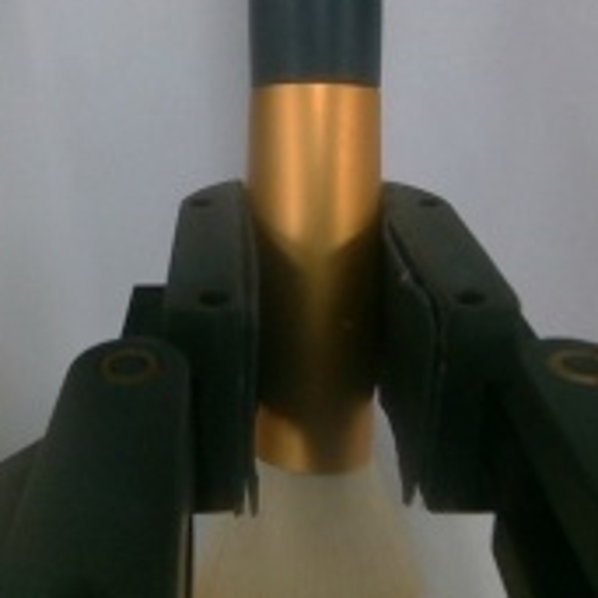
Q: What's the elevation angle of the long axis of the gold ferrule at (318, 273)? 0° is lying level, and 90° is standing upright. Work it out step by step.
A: Ends: upper (320, 84); lower (316, 470)
Axis, lower to upper (right, down, forward): x=0.01, y=-0.98, z=-0.18
Up: x=-0.13, y=-0.09, z=-0.99
Result: 16 degrees.
